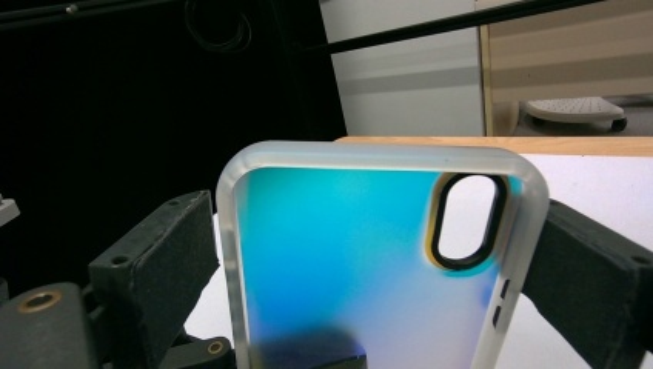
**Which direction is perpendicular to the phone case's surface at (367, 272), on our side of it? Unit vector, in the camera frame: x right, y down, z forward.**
[0.04, 0.42, -0.90]

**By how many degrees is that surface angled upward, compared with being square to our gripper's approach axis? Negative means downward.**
-8

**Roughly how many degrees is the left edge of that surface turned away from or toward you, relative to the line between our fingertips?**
Toward by 2 degrees.

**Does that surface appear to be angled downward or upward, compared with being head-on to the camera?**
Down.

